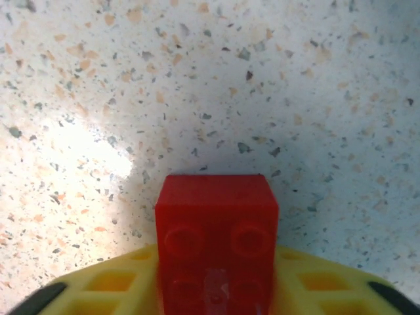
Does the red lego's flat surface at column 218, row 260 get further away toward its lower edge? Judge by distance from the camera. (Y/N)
Y
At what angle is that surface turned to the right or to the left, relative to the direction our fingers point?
To the left by 1 degree.
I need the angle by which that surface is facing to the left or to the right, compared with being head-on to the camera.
0 degrees.
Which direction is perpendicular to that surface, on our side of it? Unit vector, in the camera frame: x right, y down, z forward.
x=-0.03, y=0.27, z=-0.96
